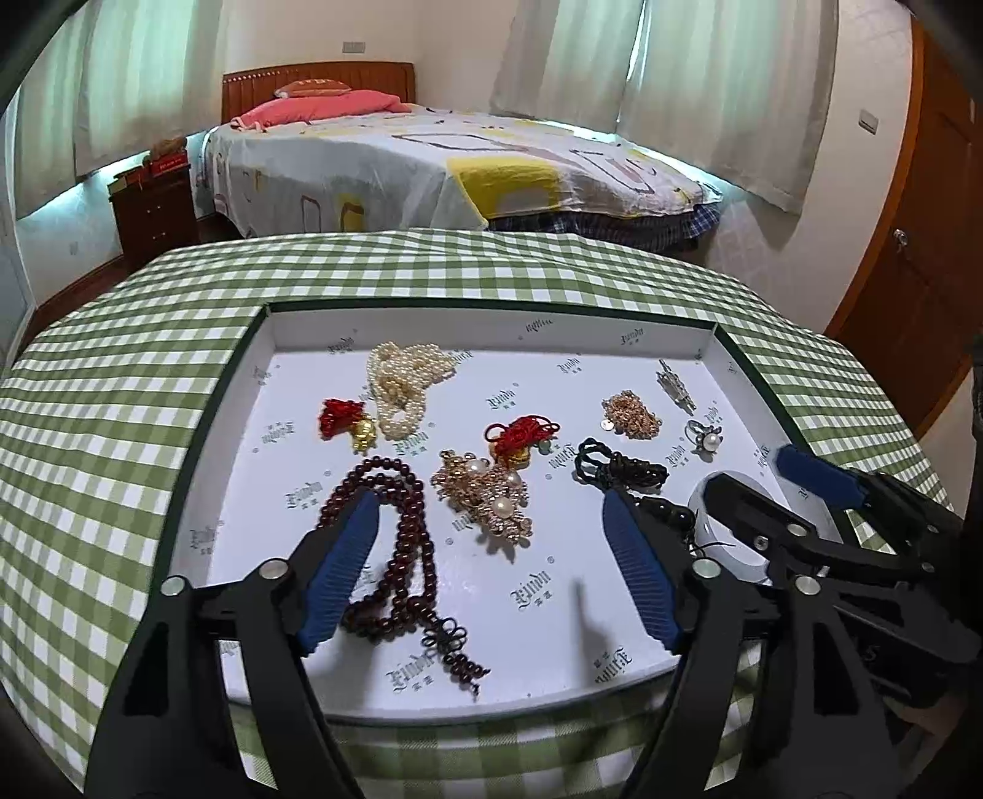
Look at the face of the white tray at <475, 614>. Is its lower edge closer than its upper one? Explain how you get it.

Normal (right, down, forward): x=0.13, y=-0.70, z=-0.70
Result: yes

